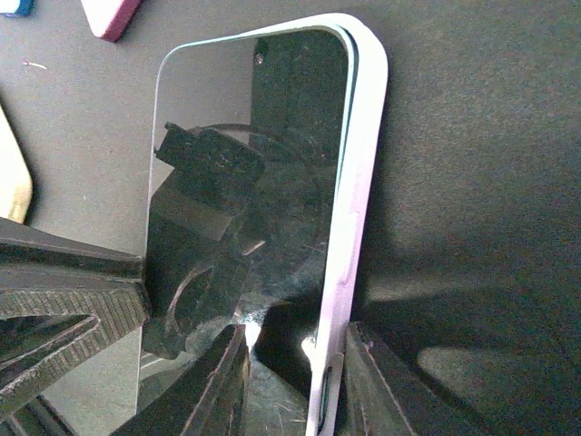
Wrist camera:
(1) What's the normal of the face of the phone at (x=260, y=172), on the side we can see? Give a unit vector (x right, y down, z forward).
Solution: (-0.57, 0.02, -0.82)
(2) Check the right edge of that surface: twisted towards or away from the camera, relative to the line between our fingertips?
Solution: towards the camera
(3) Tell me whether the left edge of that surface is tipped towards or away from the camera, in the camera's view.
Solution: away from the camera
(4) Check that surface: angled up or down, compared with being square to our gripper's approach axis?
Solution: up
